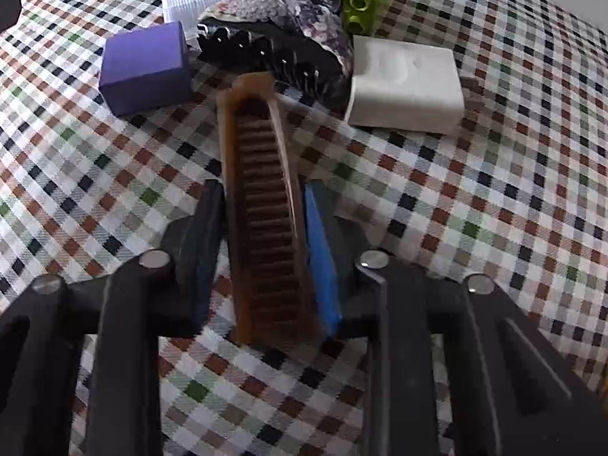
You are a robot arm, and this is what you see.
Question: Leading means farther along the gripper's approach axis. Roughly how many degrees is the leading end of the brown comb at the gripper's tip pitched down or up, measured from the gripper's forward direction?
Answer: up by 40 deg

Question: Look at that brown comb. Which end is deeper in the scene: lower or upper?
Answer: upper

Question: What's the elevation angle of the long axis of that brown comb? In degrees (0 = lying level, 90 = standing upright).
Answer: 4 deg

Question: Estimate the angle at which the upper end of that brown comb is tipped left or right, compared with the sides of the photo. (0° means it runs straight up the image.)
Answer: left by 7 deg

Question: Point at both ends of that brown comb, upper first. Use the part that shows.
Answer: (244, 74) and (278, 343)

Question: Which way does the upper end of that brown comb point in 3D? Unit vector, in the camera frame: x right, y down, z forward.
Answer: (-0.17, -0.96, 0.23)

